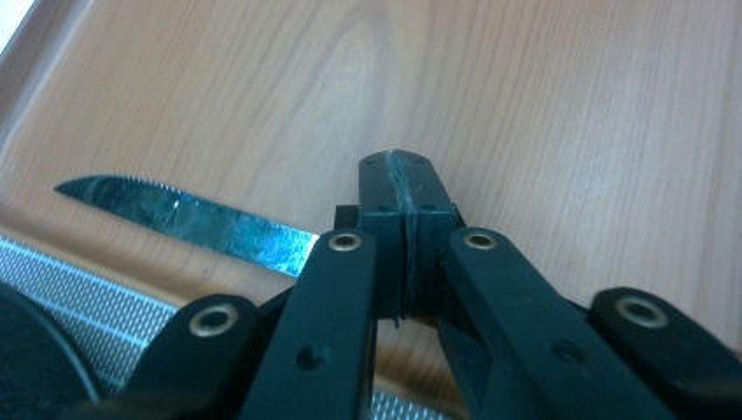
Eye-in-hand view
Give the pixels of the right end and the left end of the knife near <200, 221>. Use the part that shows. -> <310, 257> and <60, 175>
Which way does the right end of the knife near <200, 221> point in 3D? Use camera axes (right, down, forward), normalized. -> x=0.93, y=0.25, z=-0.28
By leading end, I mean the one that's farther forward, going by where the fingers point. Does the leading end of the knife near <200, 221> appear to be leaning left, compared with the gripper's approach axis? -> yes
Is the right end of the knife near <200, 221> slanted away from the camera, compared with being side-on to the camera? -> no
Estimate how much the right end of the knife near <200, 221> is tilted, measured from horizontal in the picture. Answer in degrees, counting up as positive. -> -18
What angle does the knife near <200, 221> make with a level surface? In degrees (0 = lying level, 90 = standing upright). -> 0 degrees
